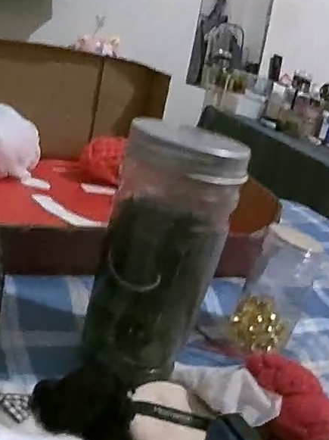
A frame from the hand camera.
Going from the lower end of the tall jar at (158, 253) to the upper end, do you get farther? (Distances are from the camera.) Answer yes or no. No
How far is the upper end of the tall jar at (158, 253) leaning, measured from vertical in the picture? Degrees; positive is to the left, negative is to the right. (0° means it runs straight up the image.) -17
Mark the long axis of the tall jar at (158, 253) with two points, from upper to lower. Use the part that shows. (193, 126) and (115, 377)
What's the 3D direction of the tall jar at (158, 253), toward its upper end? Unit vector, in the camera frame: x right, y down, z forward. (0.28, -0.91, -0.32)
